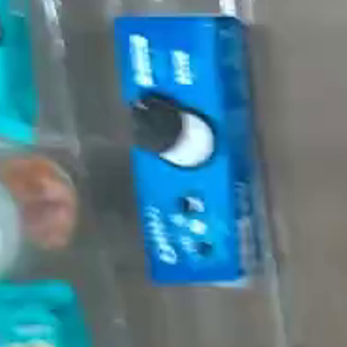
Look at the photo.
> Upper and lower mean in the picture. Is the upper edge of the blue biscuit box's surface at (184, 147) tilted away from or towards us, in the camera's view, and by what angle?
10° towards
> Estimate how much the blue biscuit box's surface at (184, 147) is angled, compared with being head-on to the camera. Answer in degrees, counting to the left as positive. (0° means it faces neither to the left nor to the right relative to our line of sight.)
25
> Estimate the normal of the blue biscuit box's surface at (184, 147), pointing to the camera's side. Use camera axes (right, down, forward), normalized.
x=-0.43, y=0.19, z=-0.88
